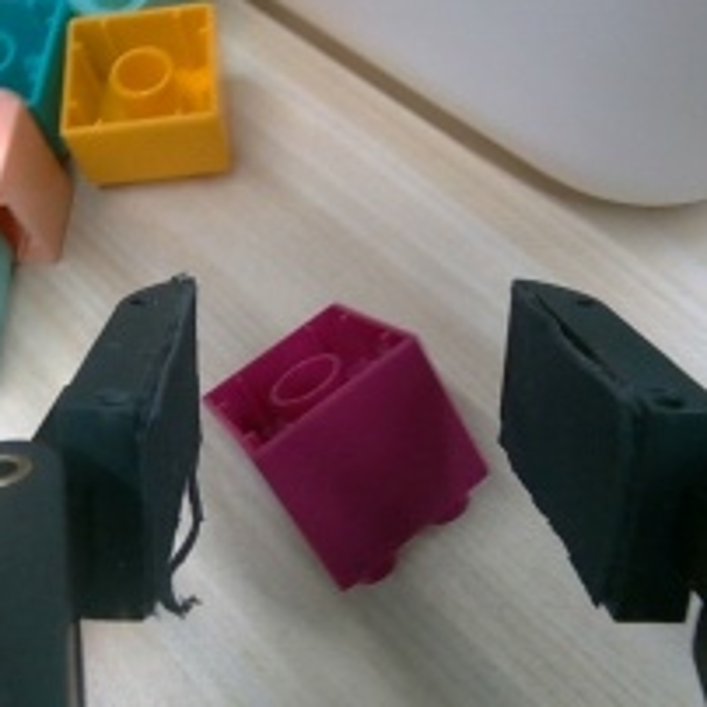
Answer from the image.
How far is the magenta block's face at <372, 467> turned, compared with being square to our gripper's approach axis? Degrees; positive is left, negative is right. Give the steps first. Normal (right, down, forward): (0.40, 0.28, -0.88)
Fingers: (-0.09, -0.39, 0.92)
Result: -18
